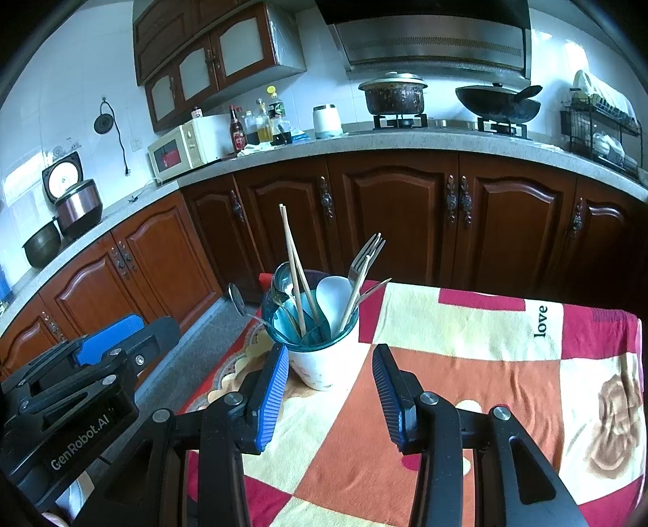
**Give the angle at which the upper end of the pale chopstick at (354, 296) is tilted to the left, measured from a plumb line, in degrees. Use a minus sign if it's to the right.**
-24

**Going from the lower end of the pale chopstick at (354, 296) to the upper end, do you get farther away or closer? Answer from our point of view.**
Closer

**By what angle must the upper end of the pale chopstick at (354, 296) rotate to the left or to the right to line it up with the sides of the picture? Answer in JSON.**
{"turn": "left", "degrees": 21}

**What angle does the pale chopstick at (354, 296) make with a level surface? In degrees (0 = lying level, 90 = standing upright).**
66°

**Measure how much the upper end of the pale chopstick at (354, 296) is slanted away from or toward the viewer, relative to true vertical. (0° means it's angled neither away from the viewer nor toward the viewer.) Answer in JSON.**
{"direction": "away", "degrees": 1}

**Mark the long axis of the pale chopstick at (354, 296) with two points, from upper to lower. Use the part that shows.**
(369, 255) and (338, 336)

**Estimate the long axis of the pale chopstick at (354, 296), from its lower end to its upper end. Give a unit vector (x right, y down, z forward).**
x=0.23, y=-0.84, z=-0.49

